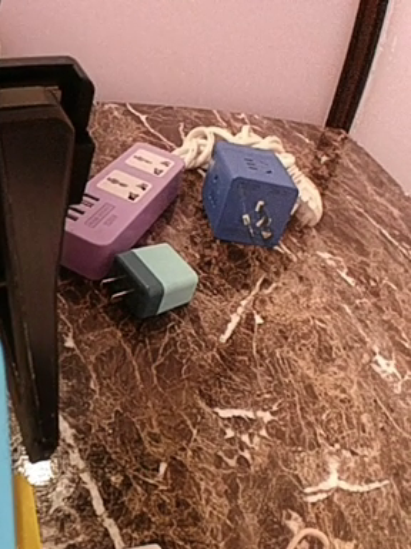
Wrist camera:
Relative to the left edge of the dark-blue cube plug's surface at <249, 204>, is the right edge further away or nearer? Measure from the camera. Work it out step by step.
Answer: Normal (right, down, forward): (0.15, 0.66, -0.74)
Result: further away
